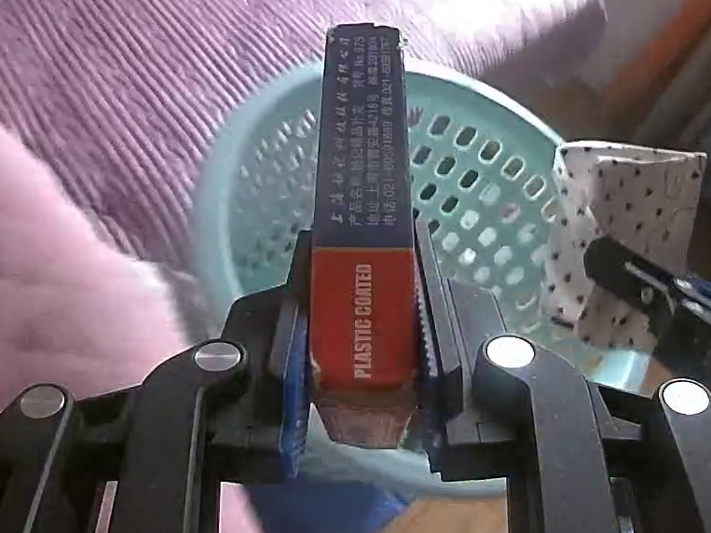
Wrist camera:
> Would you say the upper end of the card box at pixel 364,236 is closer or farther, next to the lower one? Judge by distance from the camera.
Farther.
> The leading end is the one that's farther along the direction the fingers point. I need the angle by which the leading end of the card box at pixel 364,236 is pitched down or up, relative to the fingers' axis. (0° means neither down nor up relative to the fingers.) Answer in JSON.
{"direction": "up", "degrees": 32}
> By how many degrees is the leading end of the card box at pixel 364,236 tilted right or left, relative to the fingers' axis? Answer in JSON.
{"direction": "none", "degrees": 0}
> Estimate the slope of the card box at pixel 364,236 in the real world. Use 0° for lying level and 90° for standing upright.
3 degrees.
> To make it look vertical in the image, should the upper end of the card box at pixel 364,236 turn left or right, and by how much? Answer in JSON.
{"turn": "none", "degrees": 0}
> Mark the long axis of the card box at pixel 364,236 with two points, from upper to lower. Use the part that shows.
363,23 and 366,448
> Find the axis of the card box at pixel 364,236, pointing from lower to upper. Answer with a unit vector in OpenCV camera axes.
(0.00, -0.90, 0.44)
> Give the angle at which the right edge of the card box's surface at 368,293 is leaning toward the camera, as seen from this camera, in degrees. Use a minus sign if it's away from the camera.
3
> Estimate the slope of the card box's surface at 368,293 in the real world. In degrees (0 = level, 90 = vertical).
23 degrees.
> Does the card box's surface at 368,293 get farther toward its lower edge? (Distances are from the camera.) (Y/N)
N
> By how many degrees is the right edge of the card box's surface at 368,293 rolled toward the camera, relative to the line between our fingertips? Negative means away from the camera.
4
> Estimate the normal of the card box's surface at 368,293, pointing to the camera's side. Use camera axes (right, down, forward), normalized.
(-0.07, -0.43, -0.90)
